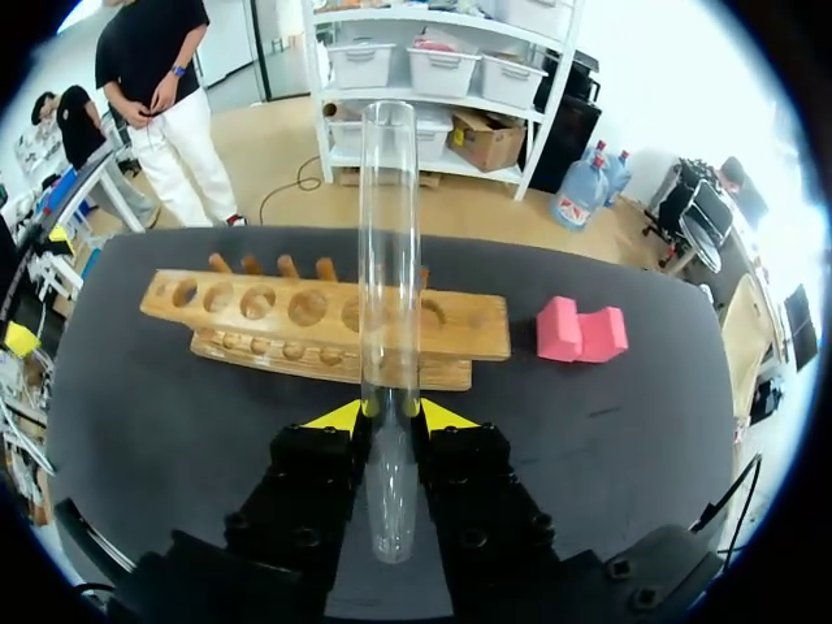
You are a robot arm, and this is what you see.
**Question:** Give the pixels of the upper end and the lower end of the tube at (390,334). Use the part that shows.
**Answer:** (391,101) and (394,563)

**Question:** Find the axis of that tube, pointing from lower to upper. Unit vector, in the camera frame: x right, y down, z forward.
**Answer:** (0.00, -1.00, -0.04)

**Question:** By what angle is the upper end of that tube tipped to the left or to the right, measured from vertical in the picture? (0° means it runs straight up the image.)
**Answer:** 0 degrees

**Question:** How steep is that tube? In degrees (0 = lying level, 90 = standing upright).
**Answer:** 29 degrees

